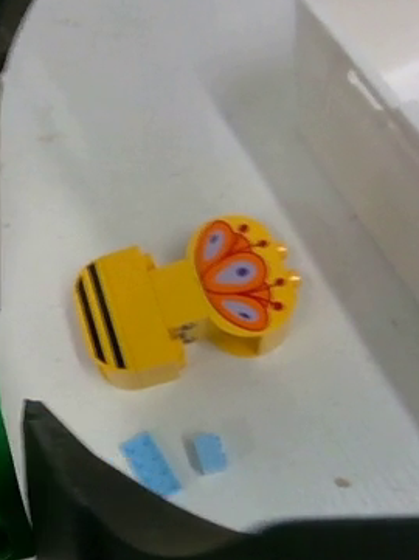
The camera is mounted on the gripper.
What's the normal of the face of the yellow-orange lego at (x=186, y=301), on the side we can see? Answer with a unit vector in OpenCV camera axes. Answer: x=-0.03, y=-0.41, z=-0.91
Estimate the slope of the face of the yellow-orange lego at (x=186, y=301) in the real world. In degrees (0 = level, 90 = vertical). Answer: 0 degrees
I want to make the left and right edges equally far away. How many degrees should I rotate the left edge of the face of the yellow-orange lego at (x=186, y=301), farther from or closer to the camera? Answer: turn it 4 degrees closer to the camera
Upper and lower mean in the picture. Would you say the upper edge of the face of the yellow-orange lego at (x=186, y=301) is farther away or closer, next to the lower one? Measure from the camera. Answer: farther away
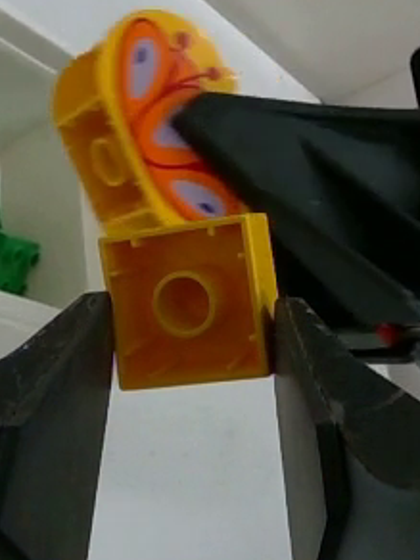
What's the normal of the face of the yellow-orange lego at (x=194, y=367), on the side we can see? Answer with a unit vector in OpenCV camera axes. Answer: x=-0.18, y=0.10, z=-0.98
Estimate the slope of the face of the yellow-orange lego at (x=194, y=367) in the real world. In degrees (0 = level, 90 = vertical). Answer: 72 degrees
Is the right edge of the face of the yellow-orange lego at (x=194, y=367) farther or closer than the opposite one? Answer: closer
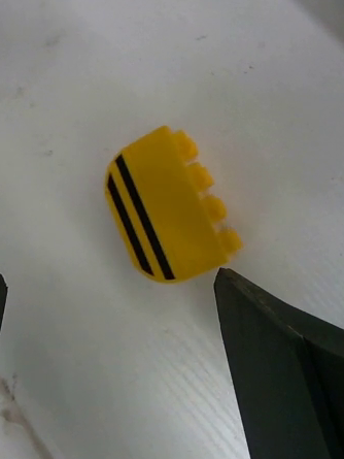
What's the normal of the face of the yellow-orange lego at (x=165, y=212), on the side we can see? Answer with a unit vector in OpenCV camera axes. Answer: x=-0.28, y=-0.01, z=-0.96
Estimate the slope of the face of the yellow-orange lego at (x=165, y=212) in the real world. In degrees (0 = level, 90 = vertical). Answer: 0 degrees
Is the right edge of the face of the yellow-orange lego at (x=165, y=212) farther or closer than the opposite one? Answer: closer
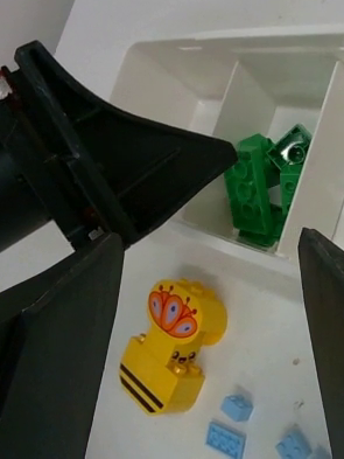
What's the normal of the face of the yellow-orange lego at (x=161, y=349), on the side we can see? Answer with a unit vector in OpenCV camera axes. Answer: x=-0.69, y=-0.21, z=-0.69
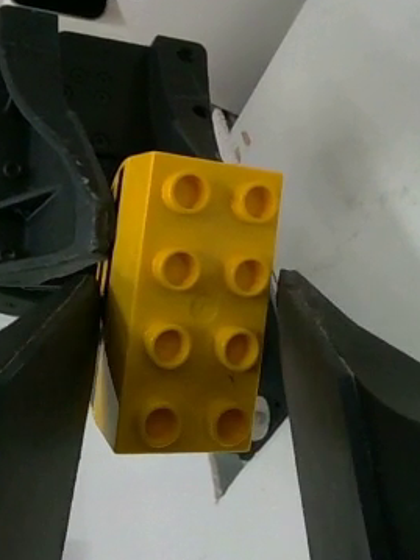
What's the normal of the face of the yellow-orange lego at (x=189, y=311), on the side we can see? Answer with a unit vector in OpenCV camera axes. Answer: x=0.25, y=0.11, z=-0.96
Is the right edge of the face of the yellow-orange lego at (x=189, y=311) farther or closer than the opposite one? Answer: farther
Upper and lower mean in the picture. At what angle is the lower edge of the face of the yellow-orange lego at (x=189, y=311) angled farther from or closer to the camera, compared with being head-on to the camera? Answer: 9 degrees farther from the camera
